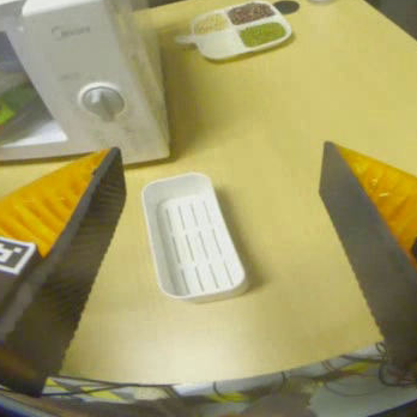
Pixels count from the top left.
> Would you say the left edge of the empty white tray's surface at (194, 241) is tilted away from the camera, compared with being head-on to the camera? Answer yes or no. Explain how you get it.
Normal (right, down, forward): [-0.19, -0.40, -0.89]
Result: Yes
